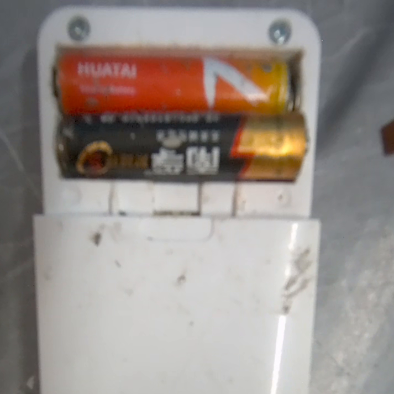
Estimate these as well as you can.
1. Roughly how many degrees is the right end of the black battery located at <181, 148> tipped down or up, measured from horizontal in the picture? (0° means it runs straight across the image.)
1 degree down
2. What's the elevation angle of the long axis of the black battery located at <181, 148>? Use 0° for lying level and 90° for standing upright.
1 degree
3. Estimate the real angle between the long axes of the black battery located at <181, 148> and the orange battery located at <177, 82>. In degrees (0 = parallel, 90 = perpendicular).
2 degrees
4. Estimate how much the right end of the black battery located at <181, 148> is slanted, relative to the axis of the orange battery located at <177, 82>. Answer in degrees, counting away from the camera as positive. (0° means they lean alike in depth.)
-2
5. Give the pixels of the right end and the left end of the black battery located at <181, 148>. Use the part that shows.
<306, 149> and <56, 147>
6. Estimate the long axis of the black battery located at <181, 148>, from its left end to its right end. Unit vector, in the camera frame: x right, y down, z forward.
x=1.00, y=0.02, z=0.03
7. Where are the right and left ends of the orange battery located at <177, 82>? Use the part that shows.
<299, 87> and <54, 78>
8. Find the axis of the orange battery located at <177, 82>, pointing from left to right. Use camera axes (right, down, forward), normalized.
x=1.00, y=0.04, z=0.07
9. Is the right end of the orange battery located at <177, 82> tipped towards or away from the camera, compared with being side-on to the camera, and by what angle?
1 degree away
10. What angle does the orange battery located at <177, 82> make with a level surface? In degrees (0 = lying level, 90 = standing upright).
2 degrees
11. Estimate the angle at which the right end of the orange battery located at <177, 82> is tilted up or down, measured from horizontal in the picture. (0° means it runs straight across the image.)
2 degrees down
